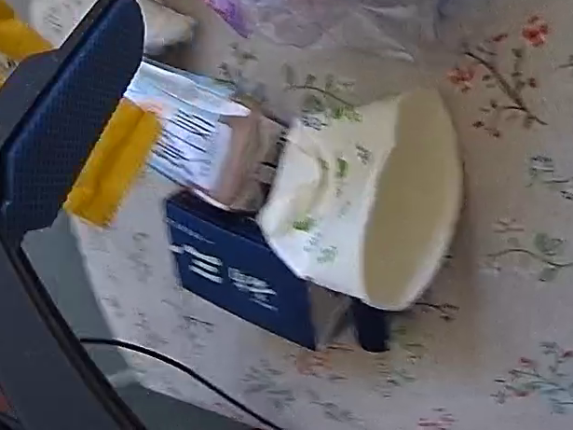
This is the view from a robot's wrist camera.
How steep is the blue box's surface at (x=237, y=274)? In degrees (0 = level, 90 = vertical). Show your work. Normal (right, down, forward): [-0.70, 0.34, -0.63]
Up: [-0.70, 0.33, -0.64]
Result: 1°
